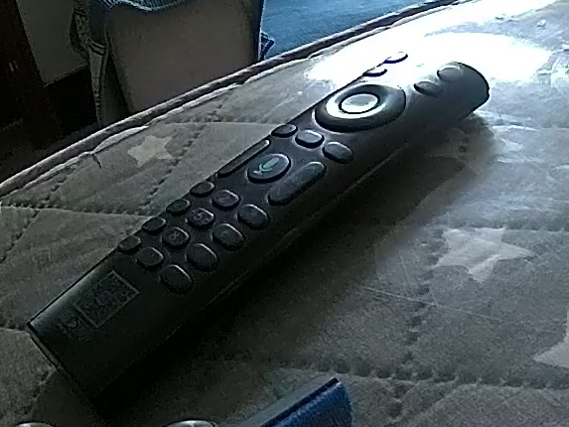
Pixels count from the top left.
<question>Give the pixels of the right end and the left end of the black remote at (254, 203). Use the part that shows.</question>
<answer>(463, 46) and (60, 373)</answer>
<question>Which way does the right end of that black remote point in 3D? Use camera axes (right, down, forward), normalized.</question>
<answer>[0.70, -0.57, 0.43]</answer>
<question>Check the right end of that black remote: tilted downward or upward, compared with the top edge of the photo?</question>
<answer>up</answer>
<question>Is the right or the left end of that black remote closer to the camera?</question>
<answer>left</answer>
